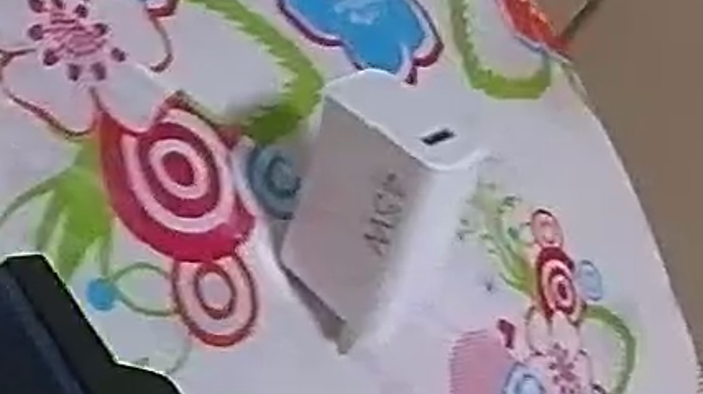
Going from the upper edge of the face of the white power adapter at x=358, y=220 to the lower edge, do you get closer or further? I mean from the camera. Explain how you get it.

Normal (right, down, forward): [-0.65, 0.26, -0.71]
Result: further

